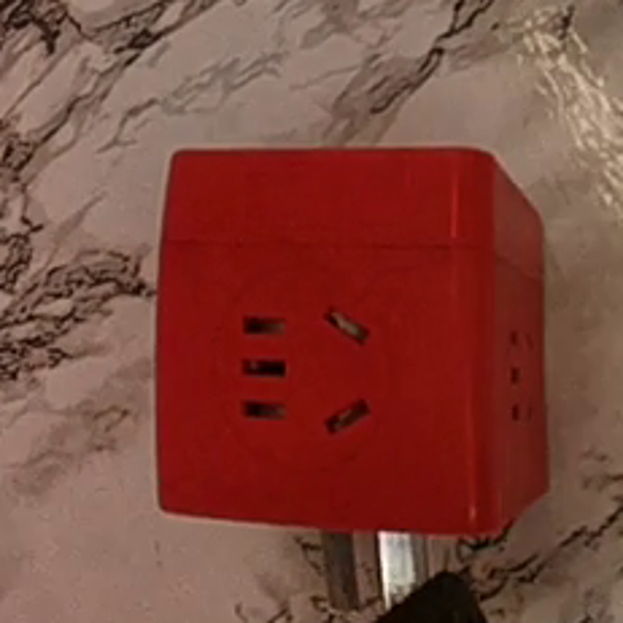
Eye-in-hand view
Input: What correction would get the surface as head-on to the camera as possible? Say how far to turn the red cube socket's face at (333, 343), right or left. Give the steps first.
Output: Normal (right, down, forward): x=-0.41, y=-0.08, z=-0.91
Result: turn it right by 23 degrees
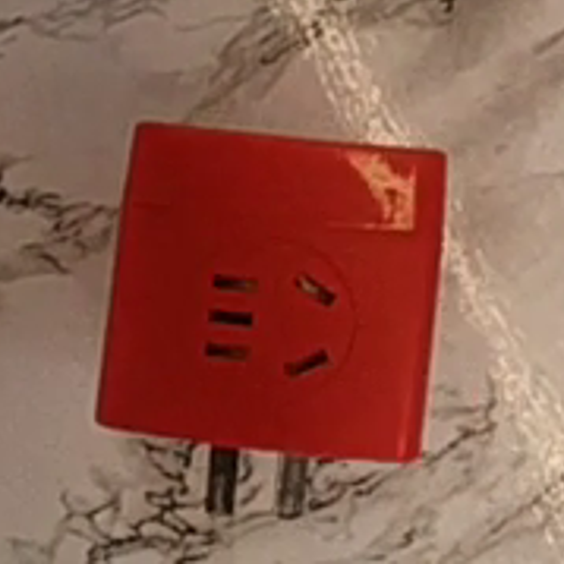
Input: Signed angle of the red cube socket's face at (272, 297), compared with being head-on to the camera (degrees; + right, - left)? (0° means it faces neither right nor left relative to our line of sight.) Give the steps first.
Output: Normal (right, down, forward): x=-0.07, y=0.02, z=-1.00
Result: -4
